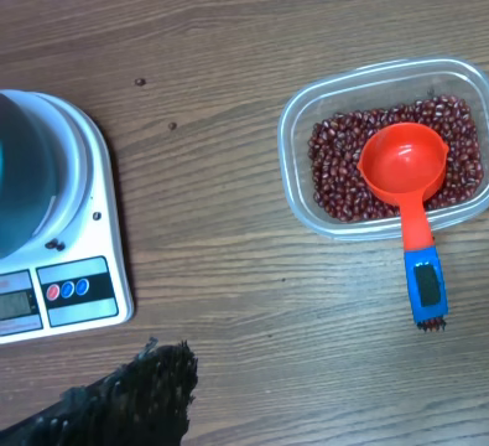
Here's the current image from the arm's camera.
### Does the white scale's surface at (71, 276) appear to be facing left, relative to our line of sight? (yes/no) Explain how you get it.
Normal (right, down, forward): x=-0.41, y=0.07, z=-0.91
Result: yes

